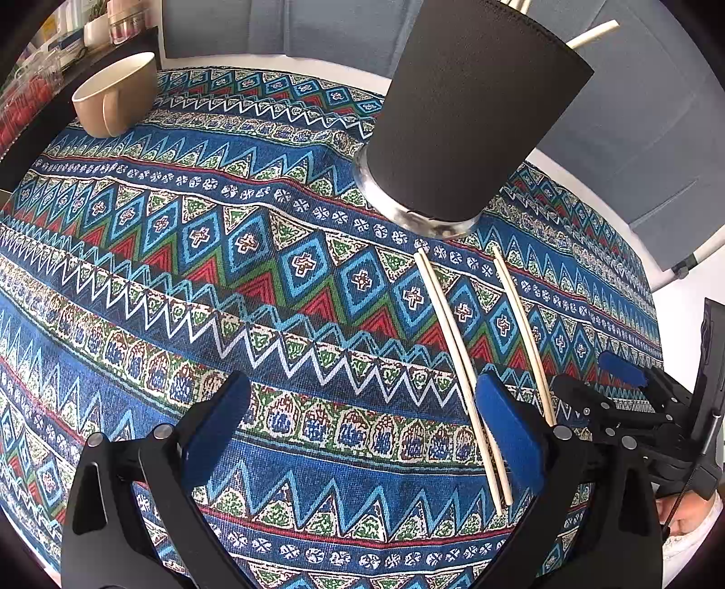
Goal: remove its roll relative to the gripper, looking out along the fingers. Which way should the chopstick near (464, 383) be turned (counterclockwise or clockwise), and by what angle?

turn it 20 deg clockwise

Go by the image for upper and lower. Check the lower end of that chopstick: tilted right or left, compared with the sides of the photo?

right

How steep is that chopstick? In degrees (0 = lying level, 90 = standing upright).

1 deg

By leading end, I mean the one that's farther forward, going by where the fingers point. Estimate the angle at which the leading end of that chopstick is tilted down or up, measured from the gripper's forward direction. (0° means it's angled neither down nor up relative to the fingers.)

57 deg up

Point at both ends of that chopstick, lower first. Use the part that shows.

(499, 515) and (416, 252)

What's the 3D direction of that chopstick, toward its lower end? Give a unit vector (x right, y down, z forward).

[0.29, 0.91, -0.29]

